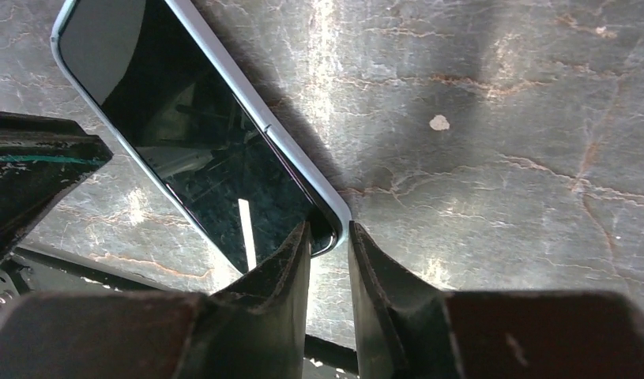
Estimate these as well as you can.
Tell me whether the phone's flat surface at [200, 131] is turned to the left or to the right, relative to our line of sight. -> to the left
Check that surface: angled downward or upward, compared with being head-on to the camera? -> downward
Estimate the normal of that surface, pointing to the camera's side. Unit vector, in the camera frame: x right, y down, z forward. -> x=-0.30, y=0.48, z=-0.82
